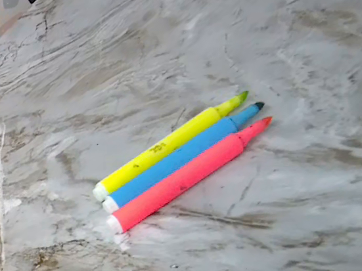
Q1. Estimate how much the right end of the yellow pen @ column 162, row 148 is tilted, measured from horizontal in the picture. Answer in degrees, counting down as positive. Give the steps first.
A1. Ends: right column 247, row 91; left column 93, row 195
Result: -34

